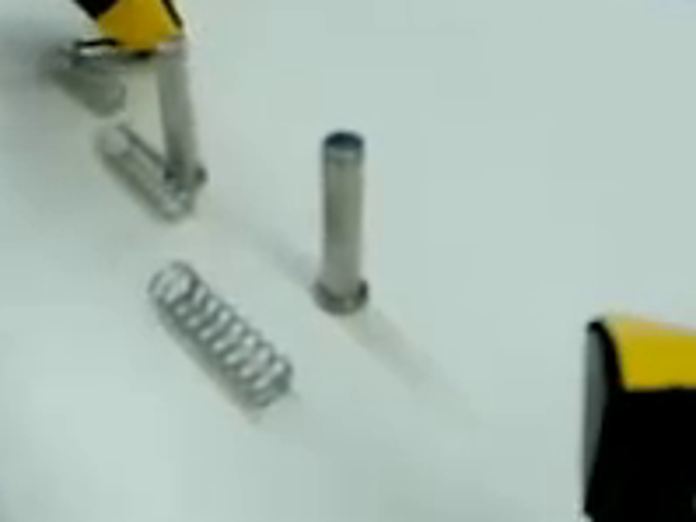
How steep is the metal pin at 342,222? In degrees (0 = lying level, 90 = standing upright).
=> 89 degrees
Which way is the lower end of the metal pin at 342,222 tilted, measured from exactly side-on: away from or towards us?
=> away
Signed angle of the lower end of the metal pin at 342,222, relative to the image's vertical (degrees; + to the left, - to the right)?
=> 1
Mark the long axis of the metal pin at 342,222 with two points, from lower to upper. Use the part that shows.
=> 340,313 and 343,131
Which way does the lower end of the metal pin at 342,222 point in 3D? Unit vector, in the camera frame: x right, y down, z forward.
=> x=-0.01, y=0.74, z=0.68
